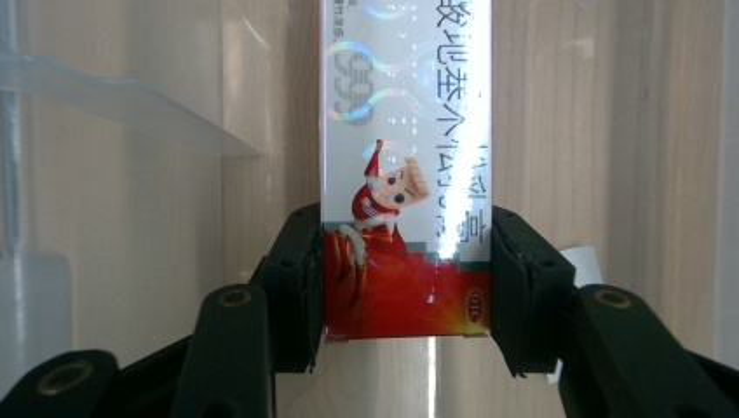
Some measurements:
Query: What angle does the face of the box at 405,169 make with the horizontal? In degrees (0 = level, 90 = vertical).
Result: 3°
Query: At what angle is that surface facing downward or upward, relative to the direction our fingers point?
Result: Upward by 18°
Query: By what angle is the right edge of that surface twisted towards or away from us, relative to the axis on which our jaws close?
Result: Away from us by 1°
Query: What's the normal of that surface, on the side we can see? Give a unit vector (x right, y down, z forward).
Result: (0.02, 0.01, -1.00)
